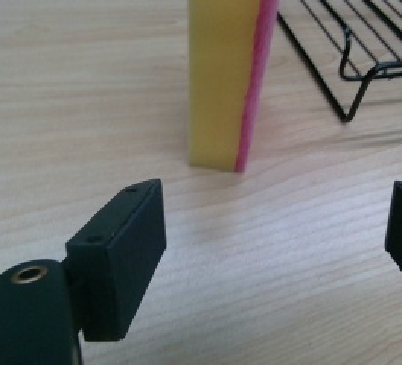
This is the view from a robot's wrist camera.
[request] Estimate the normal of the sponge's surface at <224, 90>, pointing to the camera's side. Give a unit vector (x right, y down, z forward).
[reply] [-0.23, 0.76, -0.60]
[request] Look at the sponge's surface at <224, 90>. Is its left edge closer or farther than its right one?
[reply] farther
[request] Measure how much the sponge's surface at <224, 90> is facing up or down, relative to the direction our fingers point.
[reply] down by 33 degrees
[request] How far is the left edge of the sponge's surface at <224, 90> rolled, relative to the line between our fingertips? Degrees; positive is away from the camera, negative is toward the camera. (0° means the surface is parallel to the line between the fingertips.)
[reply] 8
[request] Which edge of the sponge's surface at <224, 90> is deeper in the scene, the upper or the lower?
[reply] the lower edge
